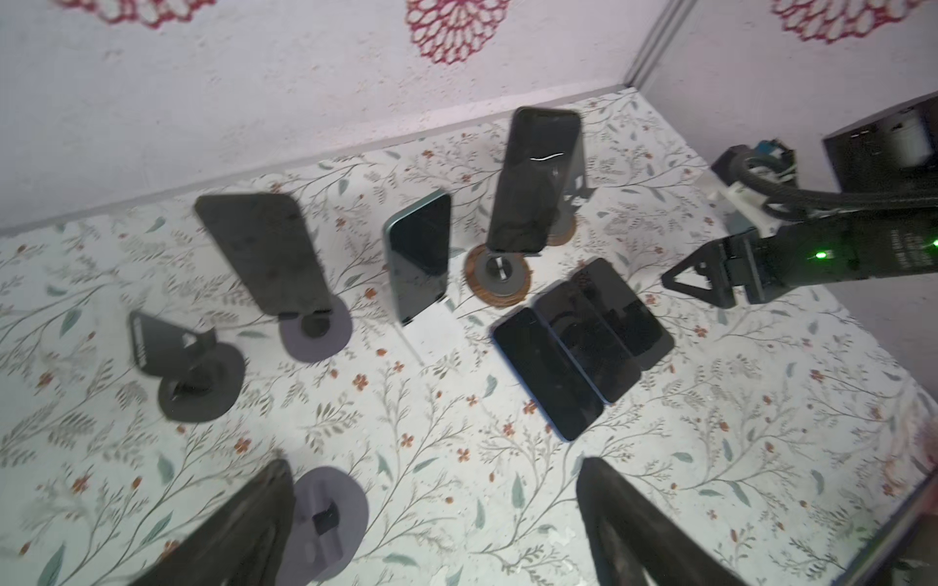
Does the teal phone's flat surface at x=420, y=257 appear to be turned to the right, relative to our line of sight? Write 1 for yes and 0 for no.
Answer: 1
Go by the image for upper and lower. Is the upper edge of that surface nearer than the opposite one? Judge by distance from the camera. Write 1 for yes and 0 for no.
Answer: 1
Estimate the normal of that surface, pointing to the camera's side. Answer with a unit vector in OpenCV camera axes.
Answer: [0.67, 0.64, -0.38]
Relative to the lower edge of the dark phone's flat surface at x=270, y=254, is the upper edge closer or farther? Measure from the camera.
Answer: Closer
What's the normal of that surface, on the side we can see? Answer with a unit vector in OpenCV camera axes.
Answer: [0.18, 0.82, -0.54]
